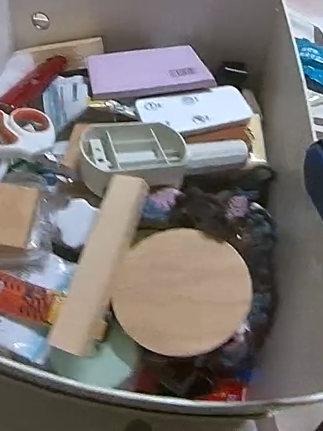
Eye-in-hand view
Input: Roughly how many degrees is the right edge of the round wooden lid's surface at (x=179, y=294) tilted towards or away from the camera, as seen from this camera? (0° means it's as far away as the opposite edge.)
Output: 2 degrees towards the camera
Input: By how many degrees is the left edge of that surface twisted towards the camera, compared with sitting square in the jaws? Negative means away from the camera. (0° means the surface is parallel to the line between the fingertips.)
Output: -7
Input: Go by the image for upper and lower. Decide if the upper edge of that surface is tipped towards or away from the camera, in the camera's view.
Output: away from the camera
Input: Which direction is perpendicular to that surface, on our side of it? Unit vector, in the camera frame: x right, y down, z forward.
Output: x=-0.07, y=-0.35, z=-0.94
